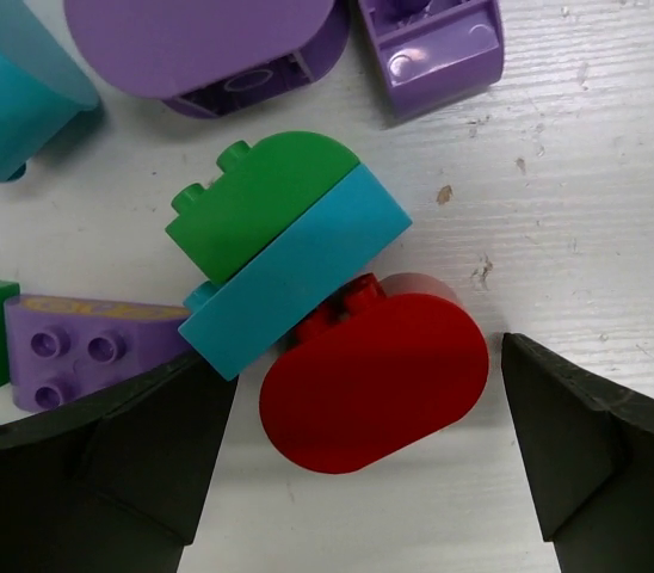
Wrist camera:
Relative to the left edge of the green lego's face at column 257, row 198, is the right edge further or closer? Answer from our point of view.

Closer

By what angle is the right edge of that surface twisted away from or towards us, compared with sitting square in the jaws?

Towards by 1°

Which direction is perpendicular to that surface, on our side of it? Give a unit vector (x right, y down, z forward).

x=-0.14, y=0.20, z=-0.97

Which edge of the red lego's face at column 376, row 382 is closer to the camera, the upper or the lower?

Upper

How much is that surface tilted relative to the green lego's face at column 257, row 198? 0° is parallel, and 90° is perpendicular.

1°

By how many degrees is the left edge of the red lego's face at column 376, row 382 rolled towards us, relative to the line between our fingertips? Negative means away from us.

0

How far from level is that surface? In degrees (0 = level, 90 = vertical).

1°

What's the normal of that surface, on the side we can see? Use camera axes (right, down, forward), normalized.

x=-0.12, y=0.21, z=-0.97

